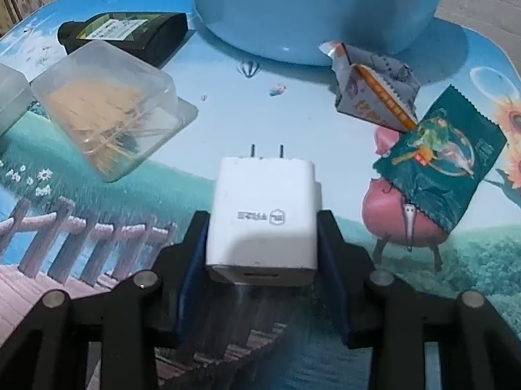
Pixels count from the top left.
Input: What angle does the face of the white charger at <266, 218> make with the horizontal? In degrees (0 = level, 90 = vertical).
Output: 3°
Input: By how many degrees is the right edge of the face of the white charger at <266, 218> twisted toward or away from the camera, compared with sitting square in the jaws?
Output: toward by 2°
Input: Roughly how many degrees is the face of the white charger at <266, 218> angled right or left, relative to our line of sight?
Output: left by 1°
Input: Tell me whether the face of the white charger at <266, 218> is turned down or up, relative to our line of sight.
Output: up
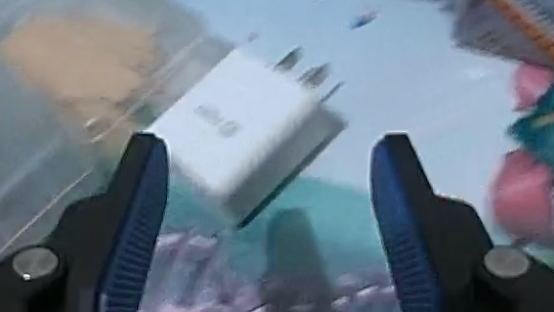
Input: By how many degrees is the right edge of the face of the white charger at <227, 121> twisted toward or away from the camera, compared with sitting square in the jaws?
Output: toward by 11°
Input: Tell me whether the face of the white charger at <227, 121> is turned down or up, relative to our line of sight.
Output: up
